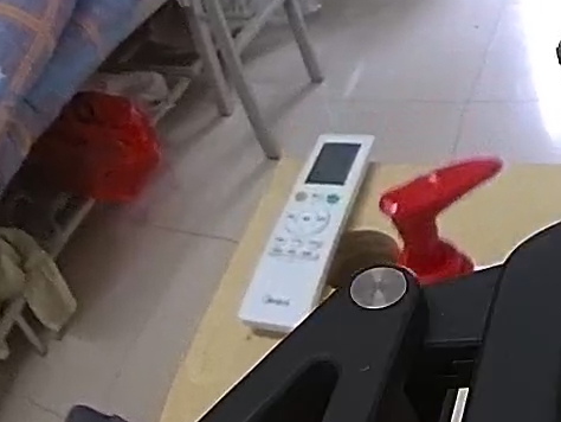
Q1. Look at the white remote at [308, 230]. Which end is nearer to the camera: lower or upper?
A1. Lower

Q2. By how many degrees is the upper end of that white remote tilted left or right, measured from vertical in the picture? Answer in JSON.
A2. {"direction": "right", "degrees": 22}

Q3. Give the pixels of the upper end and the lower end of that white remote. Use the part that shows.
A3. [354, 126] and [267, 336]

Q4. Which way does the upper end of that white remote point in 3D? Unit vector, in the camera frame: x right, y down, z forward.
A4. [0.38, -0.69, 0.62]

